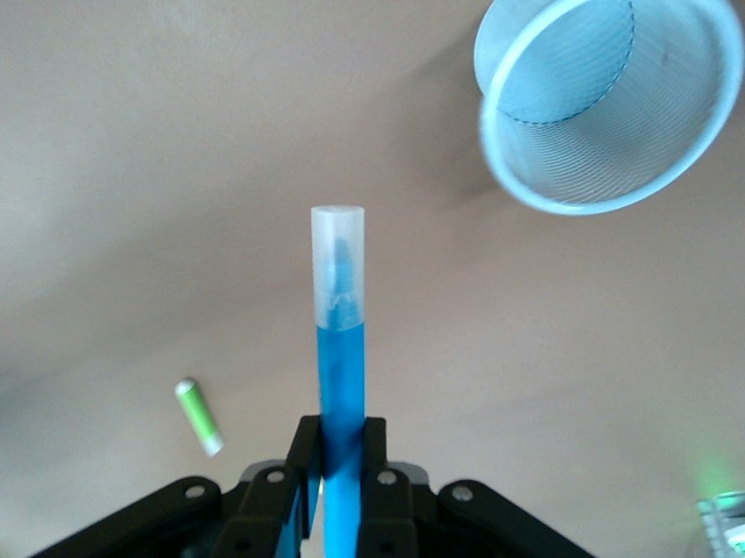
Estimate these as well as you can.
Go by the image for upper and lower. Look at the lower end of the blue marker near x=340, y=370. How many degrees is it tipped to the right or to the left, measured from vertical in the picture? To the right by 1 deg
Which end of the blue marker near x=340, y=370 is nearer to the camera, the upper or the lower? The upper end
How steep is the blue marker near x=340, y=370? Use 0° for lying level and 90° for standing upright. 26 deg
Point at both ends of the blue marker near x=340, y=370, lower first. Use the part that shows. x=344, y=557 and x=338, y=206
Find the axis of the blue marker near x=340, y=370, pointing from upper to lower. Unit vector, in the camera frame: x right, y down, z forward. [0.00, 0.97, 0.24]
